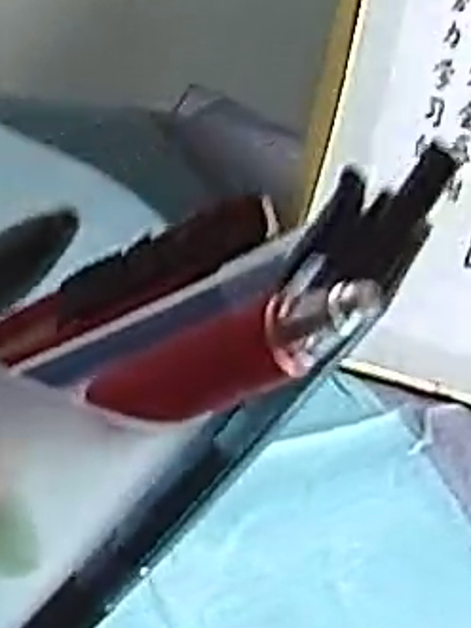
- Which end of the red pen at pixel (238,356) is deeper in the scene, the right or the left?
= Left.
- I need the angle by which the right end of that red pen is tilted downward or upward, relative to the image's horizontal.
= 21 deg up.
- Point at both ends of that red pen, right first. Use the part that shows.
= (386,297) and (87,413)
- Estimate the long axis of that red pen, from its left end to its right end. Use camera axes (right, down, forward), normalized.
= (0.90, -0.34, -0.26)
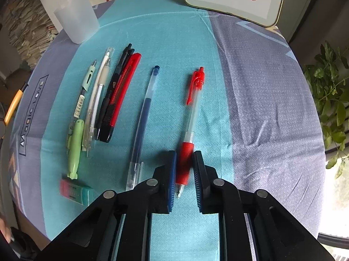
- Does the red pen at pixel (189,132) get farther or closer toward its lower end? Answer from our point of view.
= Closer.
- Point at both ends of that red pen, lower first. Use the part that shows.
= (178,197) and (200,66)
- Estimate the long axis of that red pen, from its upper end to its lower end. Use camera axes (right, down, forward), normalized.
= (-0.19, 0.93, -0.30)
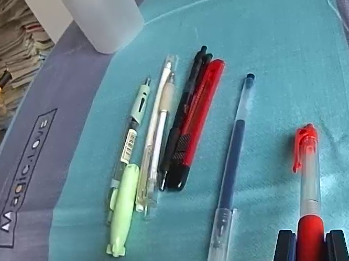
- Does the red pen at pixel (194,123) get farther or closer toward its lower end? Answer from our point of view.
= Closer.
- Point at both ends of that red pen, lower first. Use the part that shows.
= (173,189) and (218,59)
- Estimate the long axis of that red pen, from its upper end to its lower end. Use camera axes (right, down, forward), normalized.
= (-0.30, 0.78, -0.55)
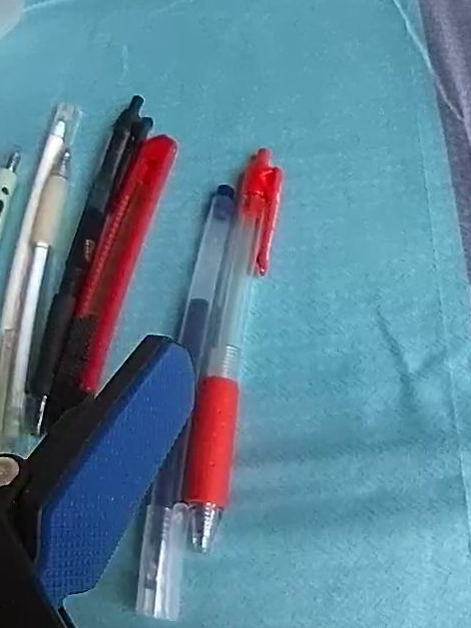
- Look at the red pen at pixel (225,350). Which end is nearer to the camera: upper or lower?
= Lower.
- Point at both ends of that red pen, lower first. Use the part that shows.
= (196,551) and (269,150)
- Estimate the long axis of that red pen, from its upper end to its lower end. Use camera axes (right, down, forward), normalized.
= (-0.18, 0.87, -0.46)
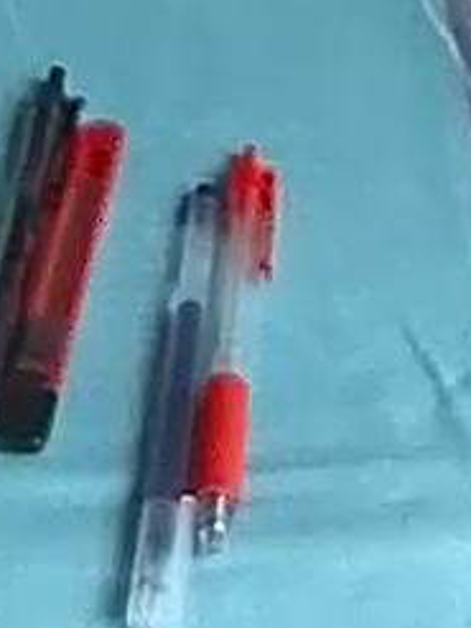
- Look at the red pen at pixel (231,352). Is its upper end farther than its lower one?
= Yep.
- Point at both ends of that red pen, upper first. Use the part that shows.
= (256,151) and (206,553)
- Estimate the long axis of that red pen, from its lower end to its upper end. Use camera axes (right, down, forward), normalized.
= (0.09, -0.70, 0.71)
